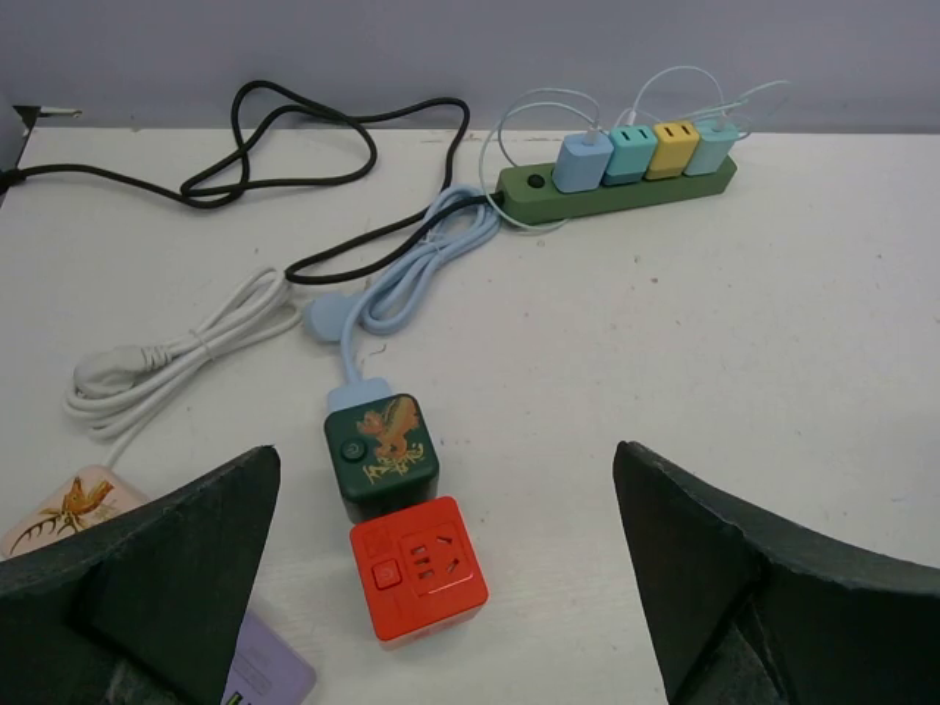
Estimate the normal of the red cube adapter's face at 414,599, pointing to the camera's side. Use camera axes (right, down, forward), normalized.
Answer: (0.11, -0.50, -0.86)
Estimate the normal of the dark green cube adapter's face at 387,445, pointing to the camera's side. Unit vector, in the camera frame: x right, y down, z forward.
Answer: (0.09, -0.52, -0.85)
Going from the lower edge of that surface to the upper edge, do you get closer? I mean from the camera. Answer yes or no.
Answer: No
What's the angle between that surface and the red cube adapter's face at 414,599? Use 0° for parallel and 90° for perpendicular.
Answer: 2 deg
